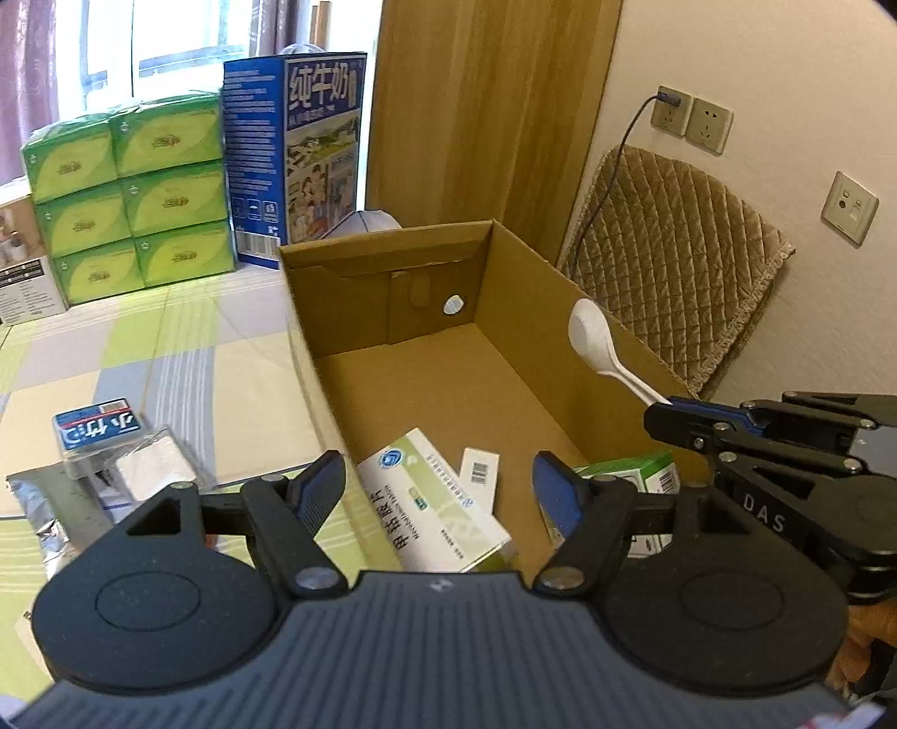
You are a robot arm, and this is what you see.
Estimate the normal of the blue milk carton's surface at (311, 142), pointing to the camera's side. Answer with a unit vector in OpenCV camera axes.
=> [0.96, 0.27, -0.09]
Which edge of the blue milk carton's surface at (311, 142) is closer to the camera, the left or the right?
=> Left
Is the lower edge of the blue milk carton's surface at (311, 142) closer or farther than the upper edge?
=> Farther
